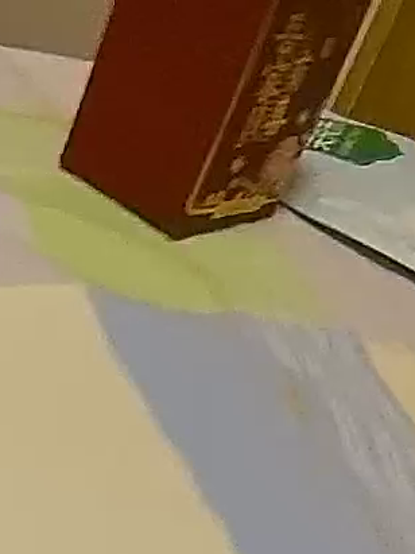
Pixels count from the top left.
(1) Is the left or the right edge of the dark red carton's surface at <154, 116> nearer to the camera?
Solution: right
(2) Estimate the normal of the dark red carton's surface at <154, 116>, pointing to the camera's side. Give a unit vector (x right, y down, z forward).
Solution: [-0.44, 0.19, -0.88]
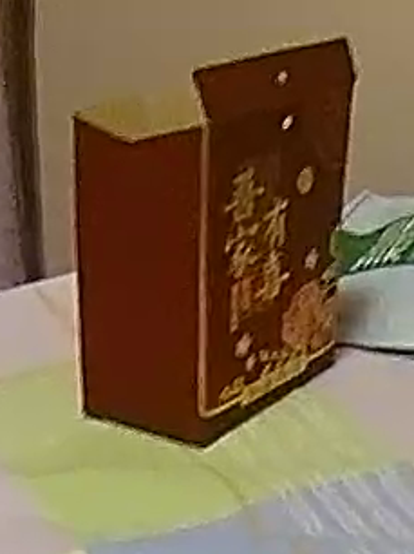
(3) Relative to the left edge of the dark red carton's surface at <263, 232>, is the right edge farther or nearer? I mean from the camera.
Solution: farther
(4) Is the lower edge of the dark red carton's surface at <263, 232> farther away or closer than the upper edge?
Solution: farther away
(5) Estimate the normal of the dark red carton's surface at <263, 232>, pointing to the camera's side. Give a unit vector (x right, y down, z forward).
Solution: [0.79, 0.19, -0.58]
